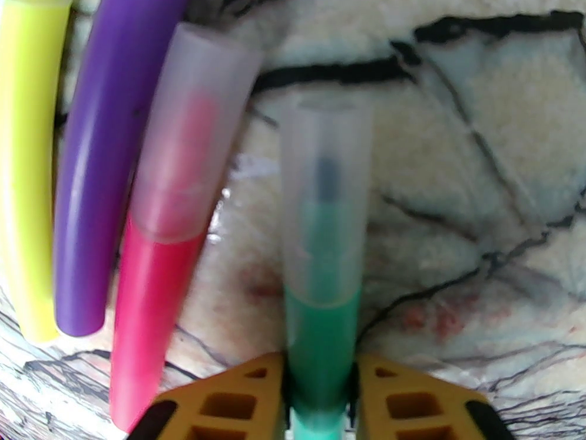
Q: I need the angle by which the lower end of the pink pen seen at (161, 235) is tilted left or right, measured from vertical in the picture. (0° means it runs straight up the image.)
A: 14° left
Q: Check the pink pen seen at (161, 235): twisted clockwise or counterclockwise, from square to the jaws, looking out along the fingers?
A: Clockwise
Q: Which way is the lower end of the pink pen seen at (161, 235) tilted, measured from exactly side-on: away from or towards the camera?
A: Away
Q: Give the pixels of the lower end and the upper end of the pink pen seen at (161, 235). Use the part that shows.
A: (128, 431) and (225, 35)
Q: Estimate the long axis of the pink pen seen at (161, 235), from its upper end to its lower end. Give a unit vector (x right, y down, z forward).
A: [-0.37, 0.81, 0.46]
